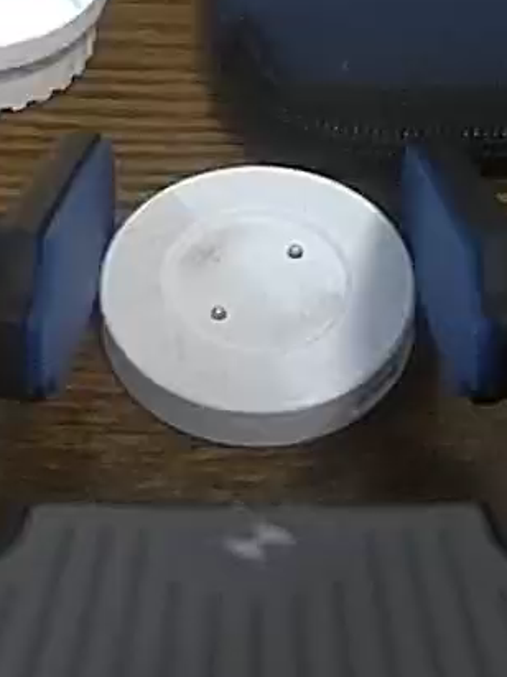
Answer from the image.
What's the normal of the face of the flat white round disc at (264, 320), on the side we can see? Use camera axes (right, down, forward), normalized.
[0.02, -0.49, -0.87]
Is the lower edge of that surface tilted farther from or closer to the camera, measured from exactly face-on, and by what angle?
closer to the camera by 30°
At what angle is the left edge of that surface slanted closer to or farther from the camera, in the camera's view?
closer to the camera by 2°
